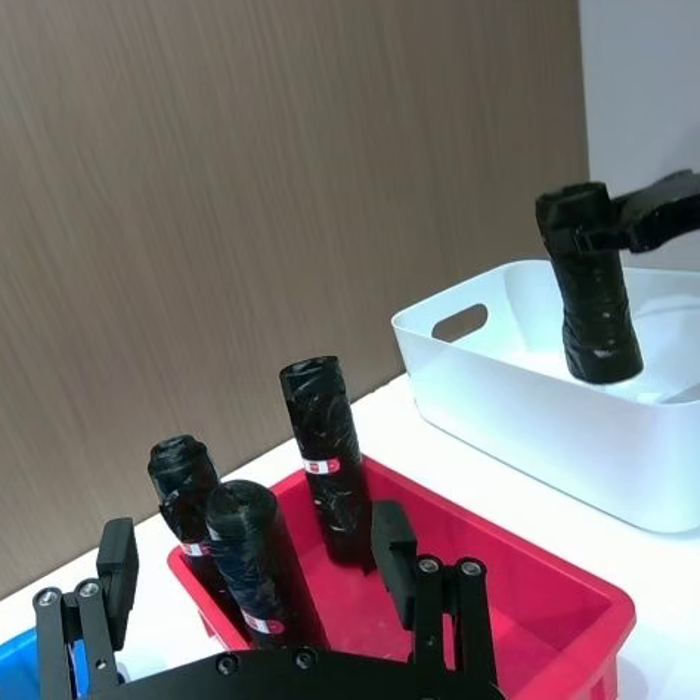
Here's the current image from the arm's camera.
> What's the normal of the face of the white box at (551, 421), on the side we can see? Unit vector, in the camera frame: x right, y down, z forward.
(-0.80, 0.43, -0.41)
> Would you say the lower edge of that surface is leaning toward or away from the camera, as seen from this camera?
away
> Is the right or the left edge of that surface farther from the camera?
left
